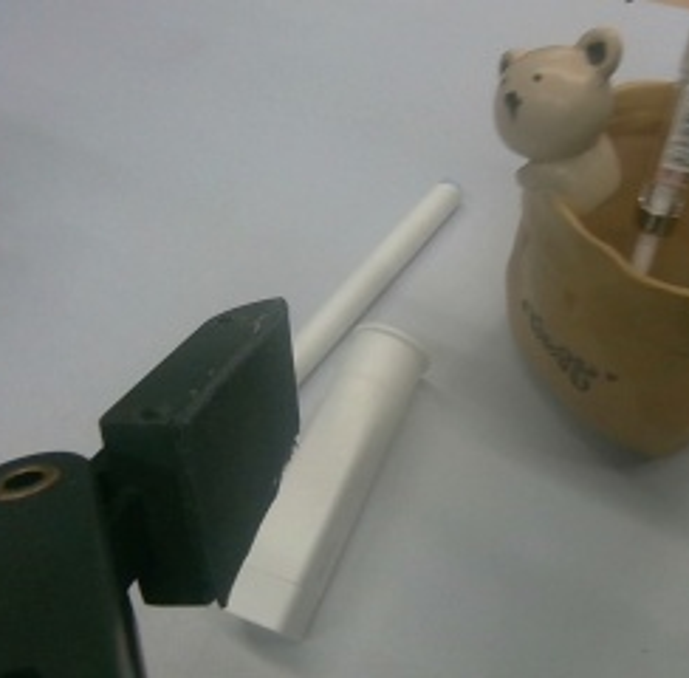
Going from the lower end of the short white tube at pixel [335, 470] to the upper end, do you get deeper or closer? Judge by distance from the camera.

deeper

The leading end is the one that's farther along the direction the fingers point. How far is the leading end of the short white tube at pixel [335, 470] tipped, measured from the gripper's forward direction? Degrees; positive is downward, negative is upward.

-43

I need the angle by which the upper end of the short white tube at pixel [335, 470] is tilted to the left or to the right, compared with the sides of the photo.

to the right by 26 deg

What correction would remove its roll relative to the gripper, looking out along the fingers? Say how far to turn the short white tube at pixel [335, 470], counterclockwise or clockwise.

turn it counterclockwise by 28 deg

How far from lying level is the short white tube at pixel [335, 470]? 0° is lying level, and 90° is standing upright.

4 deg

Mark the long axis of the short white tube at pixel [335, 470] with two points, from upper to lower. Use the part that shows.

[401, 334] and [260, 626]

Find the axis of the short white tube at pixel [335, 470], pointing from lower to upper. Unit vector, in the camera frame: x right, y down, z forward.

[0.43, -0.82, 0.38]

